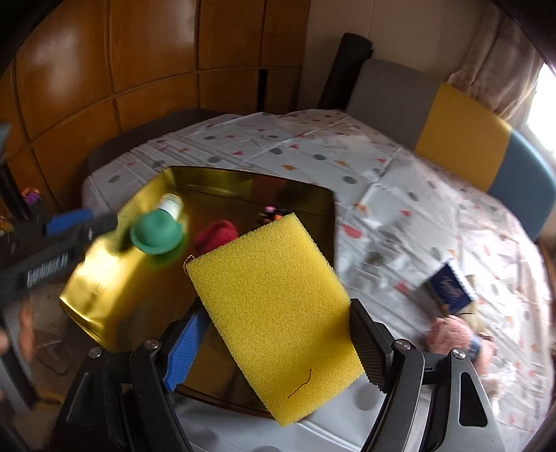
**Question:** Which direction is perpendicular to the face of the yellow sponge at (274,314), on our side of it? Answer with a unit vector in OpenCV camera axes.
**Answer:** (0.14, -0.42, -0.90)

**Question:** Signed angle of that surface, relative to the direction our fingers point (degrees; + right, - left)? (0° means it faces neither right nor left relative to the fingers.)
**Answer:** 9

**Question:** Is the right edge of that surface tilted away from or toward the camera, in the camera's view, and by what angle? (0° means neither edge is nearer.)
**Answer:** 7° away.

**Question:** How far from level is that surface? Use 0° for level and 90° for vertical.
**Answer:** 20°.

